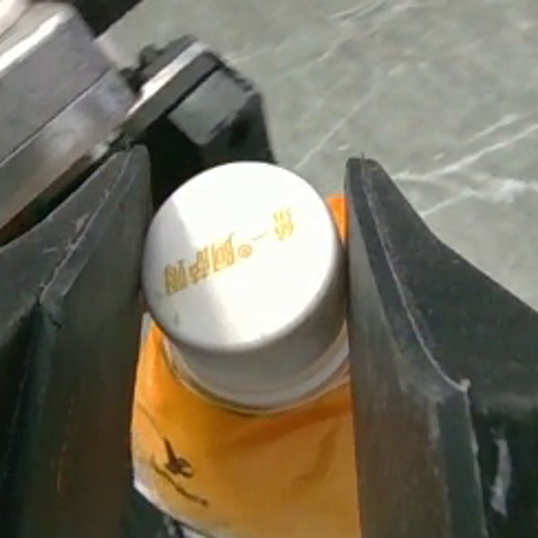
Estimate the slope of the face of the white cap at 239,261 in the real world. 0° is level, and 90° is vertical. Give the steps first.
Normal (right, down, forward): x=-0.12, y=-0.31, z=-0.94
Up: x=-0.39, y=-0.30, z=-0.87
Result: 16 degrees
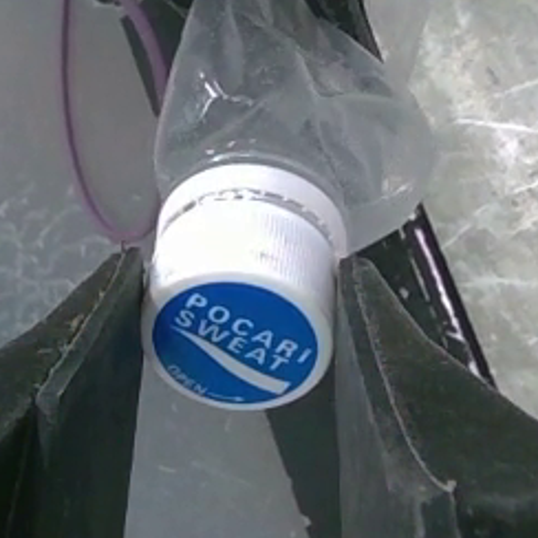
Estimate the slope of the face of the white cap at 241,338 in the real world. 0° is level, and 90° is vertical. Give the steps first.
Normal (right, down, forward): x=-0.10, y=0.49, z=-0.87
Up: x=-0.59, y=0.03, z=-0.81
Result: 39 degrees
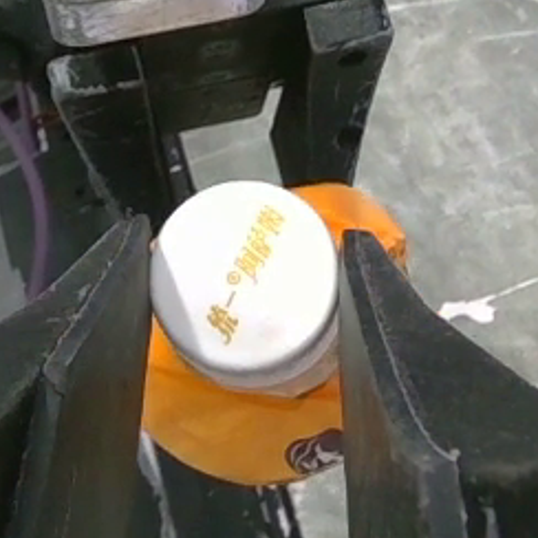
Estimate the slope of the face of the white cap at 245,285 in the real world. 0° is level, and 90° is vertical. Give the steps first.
Normal (right, down, forward): x=-0.11, y=-0.22, z=-0.97
Up: x=-0.31, y=-0.22, z=-0.92
Result: 12 degrees
